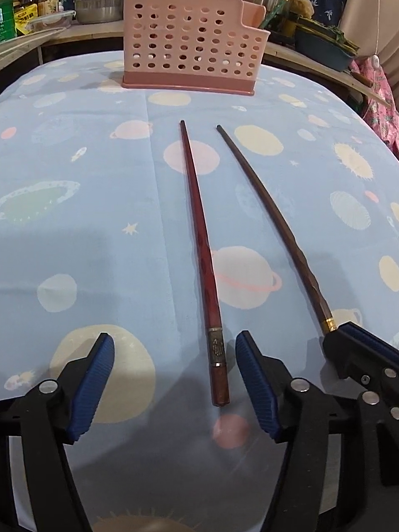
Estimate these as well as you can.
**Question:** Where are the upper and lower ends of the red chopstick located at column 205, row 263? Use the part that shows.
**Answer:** column 181, row 120 and column 221, row 407

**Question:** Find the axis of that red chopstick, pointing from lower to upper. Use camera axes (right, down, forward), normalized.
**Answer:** (-0.11, -0.88, 0.47)

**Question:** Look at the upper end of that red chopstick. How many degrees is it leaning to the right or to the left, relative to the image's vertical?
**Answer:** 8° left

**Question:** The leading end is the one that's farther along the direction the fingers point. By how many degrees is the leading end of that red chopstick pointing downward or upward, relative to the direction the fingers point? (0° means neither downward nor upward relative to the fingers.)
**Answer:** 47° up

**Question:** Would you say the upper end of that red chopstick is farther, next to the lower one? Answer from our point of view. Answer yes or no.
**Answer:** yes

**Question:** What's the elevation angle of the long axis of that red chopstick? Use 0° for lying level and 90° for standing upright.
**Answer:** 0°

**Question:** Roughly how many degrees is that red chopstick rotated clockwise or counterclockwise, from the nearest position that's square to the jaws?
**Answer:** 5° CCW

